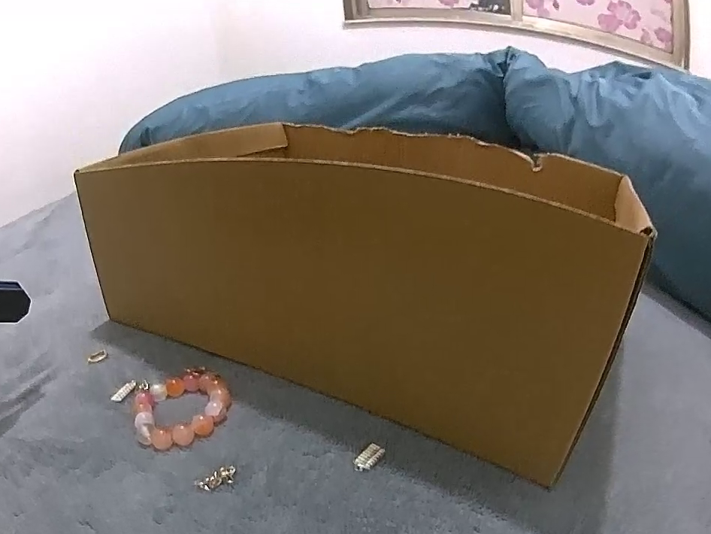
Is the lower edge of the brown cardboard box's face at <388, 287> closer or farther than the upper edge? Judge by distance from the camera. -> Farther.
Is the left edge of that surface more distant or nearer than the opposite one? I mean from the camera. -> More distant.
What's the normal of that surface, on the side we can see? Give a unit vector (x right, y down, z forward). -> x=-0.49, y=0.34, z=-0.80
